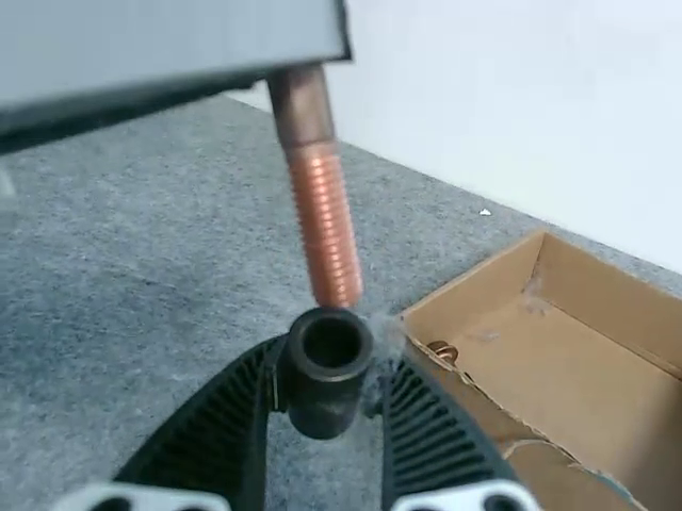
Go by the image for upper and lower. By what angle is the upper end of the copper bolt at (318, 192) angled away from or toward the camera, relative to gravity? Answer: 9° away
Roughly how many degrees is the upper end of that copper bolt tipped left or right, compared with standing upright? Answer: 15° left
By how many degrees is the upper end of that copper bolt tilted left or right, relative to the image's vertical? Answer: 10° left
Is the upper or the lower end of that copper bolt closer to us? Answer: upper
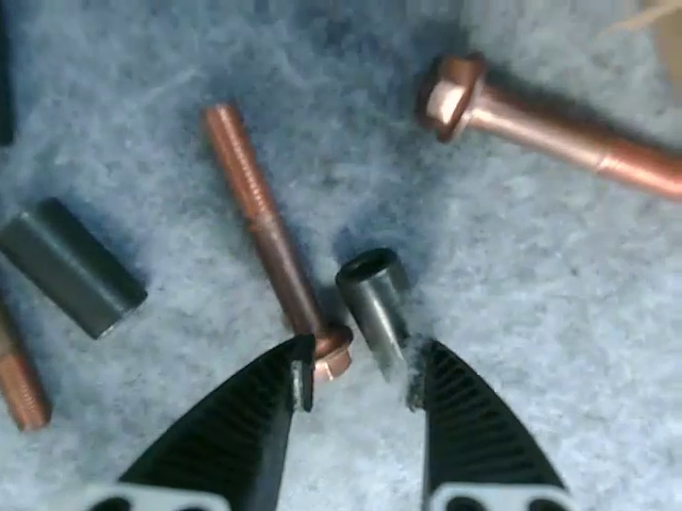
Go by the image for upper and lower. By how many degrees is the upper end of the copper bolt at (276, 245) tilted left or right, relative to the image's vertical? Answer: 26° left
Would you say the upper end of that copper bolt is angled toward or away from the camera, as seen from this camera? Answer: toward
